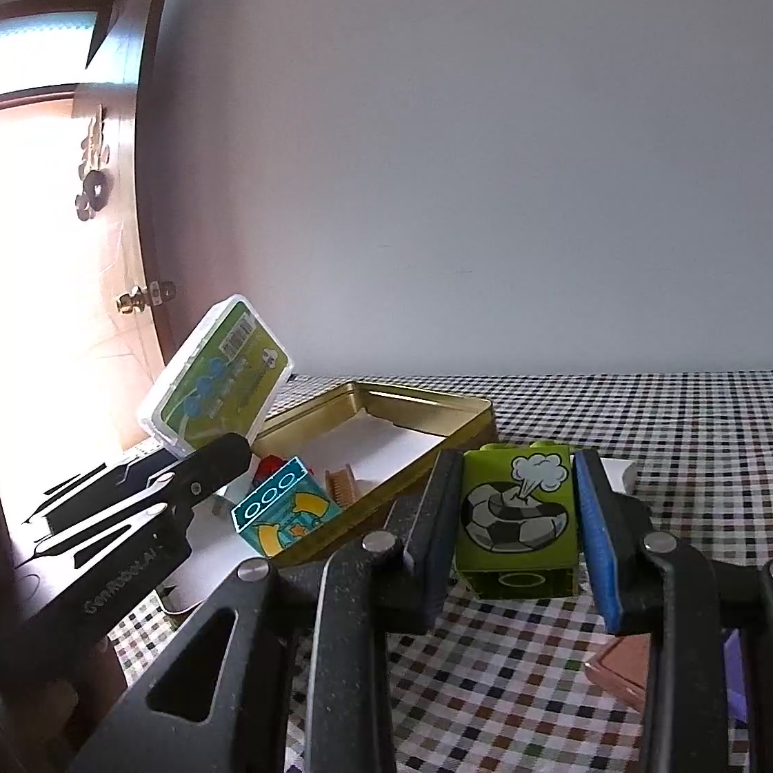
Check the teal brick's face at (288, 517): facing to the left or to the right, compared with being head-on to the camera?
to the right
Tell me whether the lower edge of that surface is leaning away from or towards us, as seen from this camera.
away from us
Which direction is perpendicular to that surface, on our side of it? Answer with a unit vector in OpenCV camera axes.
[0.43, 0.16, -0.89]
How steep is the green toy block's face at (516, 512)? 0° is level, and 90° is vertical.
27°
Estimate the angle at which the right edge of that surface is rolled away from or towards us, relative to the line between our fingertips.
6° towards us
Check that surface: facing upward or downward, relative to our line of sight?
upward
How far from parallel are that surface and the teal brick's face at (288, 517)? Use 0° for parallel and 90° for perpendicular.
68°
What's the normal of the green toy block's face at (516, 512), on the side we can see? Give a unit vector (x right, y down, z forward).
[-0.31, -0.66, -0.69]
